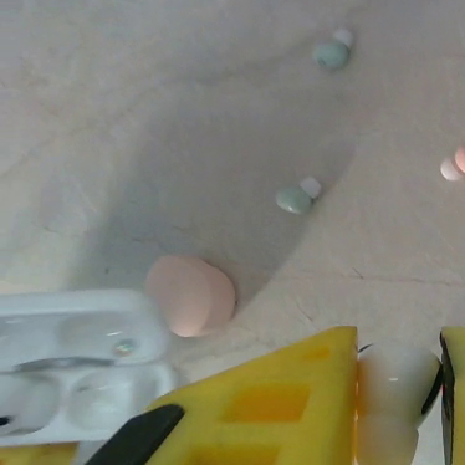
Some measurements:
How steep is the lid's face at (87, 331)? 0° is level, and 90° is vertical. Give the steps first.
Normal (right, down, forward): [-0.11, 0.36, -0.93]
Up: [-0.69, -0.09, -0.71]
Result: 45°.

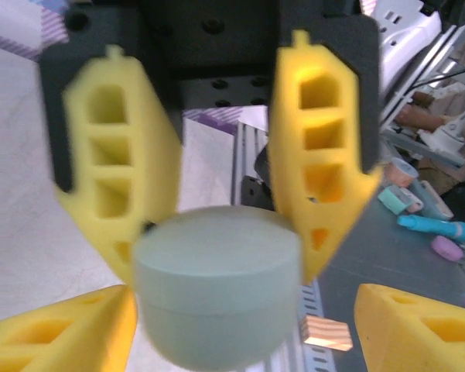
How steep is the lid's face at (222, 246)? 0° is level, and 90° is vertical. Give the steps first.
Normal (right, down, forward): [-0.03, -0.97, -0.26]
Up: [0.37, -0.72, -0.59]
Result: 33°.

